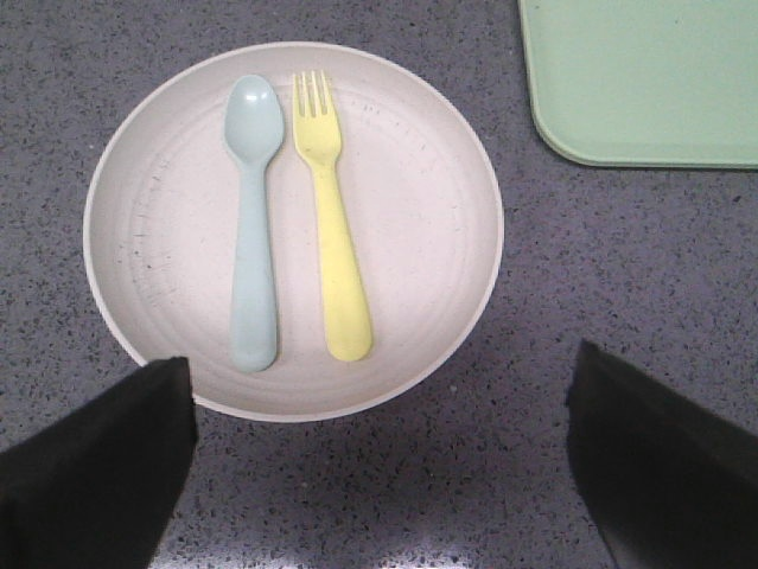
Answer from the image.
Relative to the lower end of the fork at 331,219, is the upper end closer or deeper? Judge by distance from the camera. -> deeper
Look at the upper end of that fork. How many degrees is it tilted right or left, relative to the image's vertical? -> left by 9°
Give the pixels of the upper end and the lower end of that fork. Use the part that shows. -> 307,72 and 353,360
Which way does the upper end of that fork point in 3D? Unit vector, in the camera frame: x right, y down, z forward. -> x=-0.17, y=-0.93, z=0.33
